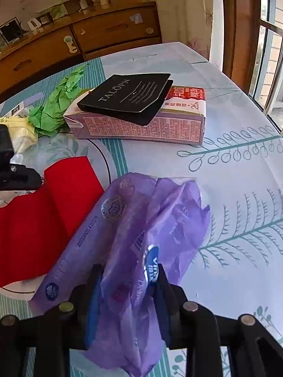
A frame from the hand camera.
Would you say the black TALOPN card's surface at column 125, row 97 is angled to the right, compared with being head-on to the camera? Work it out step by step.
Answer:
Normal (right, down, forward): x=-0.15, y=-0.51, z=-0.85
Result: no
